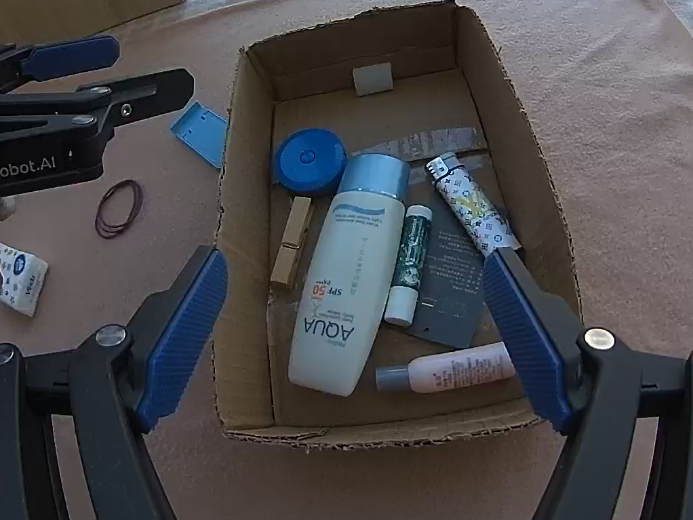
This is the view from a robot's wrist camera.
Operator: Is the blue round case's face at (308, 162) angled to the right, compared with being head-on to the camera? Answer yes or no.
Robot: No.
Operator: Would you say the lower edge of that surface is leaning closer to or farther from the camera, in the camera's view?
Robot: Closer.
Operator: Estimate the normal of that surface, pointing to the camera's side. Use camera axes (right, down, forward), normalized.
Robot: (-0.19, -0.30, -0.93)
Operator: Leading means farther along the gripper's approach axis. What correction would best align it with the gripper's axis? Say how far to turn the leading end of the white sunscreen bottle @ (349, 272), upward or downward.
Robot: Turn it 40° down.
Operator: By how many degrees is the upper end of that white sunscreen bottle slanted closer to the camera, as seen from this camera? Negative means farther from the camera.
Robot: -18
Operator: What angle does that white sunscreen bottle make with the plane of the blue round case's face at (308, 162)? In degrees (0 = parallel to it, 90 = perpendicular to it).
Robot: 3°.
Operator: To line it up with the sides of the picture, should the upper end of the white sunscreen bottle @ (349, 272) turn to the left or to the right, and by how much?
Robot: Turn it 14° left.
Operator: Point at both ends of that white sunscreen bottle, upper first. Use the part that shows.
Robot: (377, 152) and (319, 391)
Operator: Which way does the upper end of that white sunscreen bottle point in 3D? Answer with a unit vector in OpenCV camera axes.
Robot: (0.23, -0.92, 0.31)
